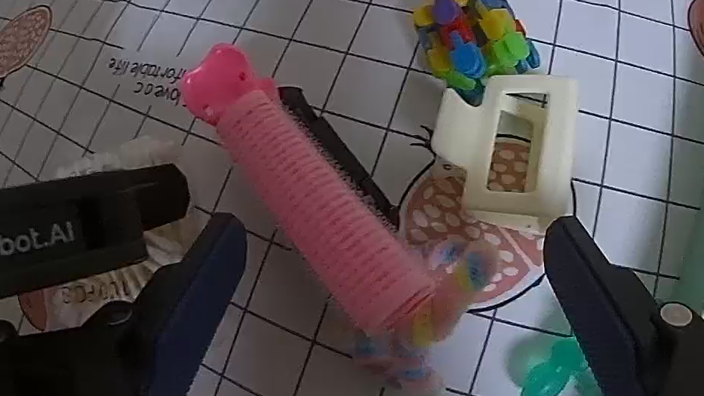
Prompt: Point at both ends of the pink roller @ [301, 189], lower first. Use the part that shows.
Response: [408, 319] and [204, 53]

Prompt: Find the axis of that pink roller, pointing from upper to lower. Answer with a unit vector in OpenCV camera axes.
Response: x=0.58, y=0.69, z=-0.43

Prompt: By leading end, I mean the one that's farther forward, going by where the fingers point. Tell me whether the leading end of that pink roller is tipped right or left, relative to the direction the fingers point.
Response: left

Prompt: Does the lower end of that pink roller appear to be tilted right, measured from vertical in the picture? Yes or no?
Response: yes

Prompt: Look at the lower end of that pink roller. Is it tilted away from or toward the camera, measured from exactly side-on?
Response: toward

